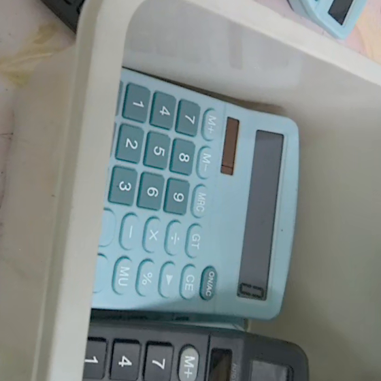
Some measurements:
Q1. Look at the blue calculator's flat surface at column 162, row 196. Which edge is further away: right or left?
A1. Right

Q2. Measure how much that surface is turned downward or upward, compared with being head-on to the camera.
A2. 3° down

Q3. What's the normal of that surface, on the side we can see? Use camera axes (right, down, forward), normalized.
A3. x=0.55, y=0.04, z=-0.83

